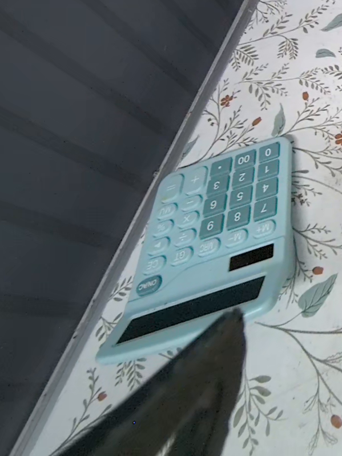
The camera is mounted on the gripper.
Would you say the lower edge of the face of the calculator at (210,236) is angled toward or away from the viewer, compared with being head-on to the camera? Toward
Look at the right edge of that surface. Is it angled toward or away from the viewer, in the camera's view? Toward
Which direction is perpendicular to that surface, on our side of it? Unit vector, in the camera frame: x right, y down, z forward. (-0.62, -0.44, -0.64)
